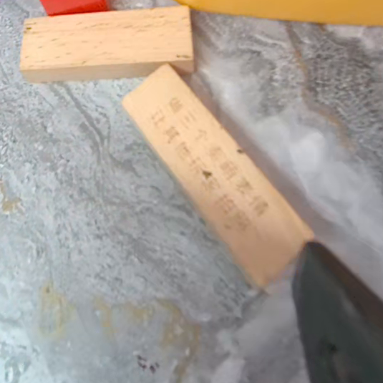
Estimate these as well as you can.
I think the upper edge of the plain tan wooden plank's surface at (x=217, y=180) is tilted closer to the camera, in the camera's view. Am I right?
No
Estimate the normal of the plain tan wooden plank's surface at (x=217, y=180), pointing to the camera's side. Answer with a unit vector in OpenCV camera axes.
(-0.03, -0.20, -0.98)
